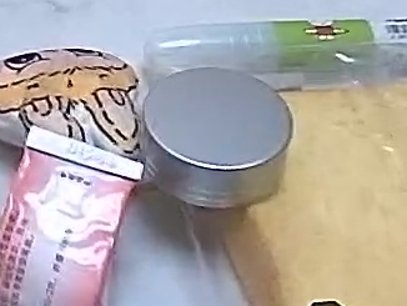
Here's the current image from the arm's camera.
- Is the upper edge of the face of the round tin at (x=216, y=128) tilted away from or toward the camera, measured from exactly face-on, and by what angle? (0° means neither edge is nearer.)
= away from the camera by 46 degrees
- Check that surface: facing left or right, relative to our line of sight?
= right
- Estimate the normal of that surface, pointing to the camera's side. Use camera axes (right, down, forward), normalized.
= (0.15, -0.69, -0.71)
